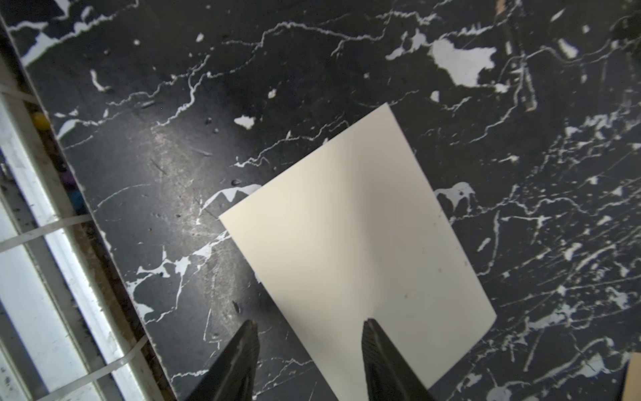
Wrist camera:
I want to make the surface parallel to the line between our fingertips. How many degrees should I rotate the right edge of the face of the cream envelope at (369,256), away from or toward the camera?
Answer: Turn it toward the camera by 9 degrees
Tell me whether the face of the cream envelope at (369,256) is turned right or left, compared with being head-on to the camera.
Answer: Right
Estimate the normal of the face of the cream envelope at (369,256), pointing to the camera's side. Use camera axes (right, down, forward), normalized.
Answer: [0.19, 0.05, -0.98]
